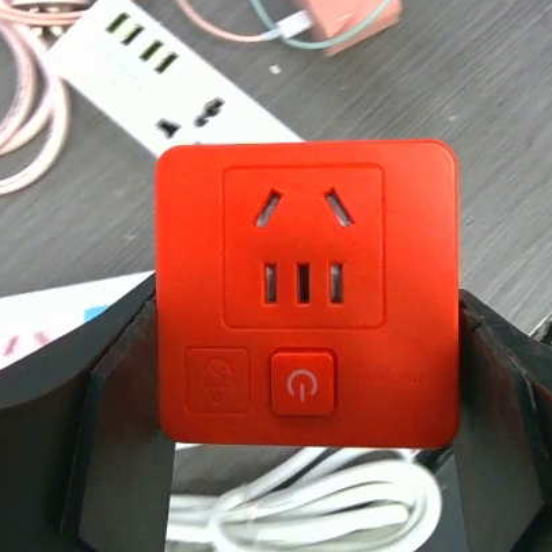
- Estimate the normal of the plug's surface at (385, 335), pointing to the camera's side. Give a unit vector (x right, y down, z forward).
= x=-0.17, y=0.04, z=-0.98
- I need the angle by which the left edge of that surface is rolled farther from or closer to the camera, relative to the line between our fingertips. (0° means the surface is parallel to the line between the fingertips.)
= 4° farther
